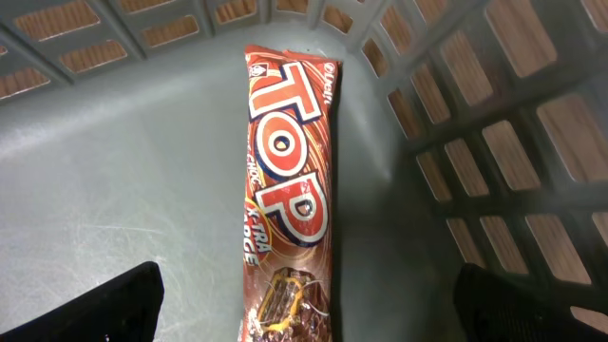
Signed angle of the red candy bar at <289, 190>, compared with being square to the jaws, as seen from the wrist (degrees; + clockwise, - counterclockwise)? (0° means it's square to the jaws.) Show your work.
Ends: upper <293, 47>; lower <285, 341>
Axis, lower to upper (right, down, forward): x=0.02, y=-0.99, z=0.14
Fingers: x=0.01, y=-0.44, z=0.90
Result: 1
